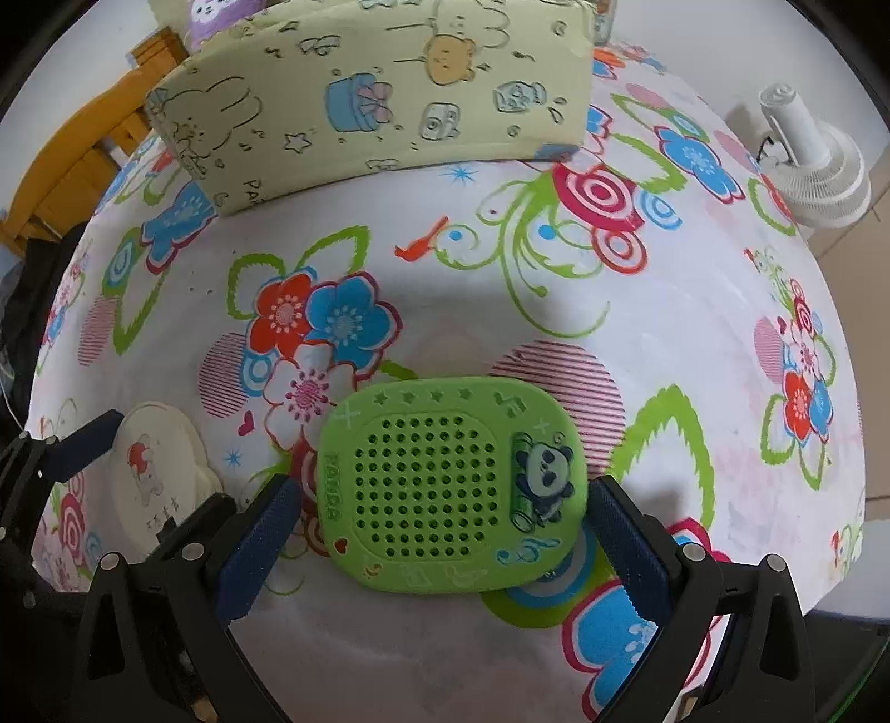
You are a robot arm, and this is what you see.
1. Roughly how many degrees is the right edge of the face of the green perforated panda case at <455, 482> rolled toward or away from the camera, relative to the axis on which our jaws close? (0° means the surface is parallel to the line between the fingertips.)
toward by 3°
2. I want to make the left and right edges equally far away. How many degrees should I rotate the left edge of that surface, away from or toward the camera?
0°
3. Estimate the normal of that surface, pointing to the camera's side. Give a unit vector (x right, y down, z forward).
(-0.04, -0.34, -0.94)
